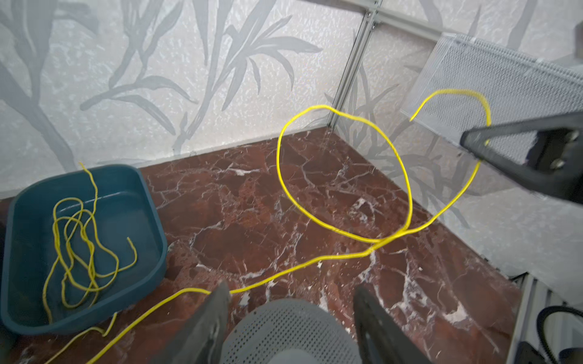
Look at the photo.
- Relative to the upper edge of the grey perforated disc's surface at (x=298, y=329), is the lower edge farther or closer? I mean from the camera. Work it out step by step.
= Normal (right, down, forward): x=0.23, y=-0.71, z=-0.67
Result: closer
